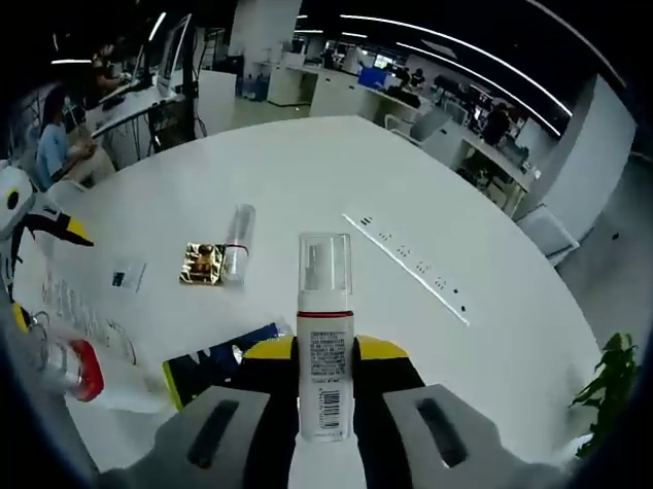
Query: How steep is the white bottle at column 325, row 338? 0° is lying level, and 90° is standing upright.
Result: 29°
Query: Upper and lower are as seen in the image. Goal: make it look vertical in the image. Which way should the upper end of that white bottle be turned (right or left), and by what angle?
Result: turn it right by 1°
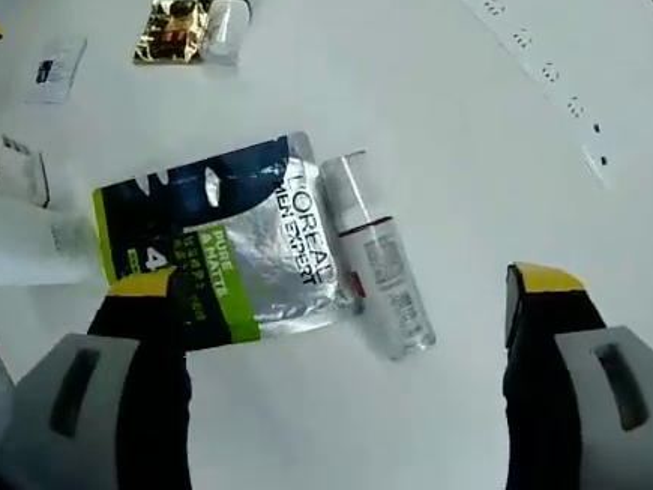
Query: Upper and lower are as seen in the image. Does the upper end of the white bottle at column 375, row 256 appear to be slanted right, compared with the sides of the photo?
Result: no
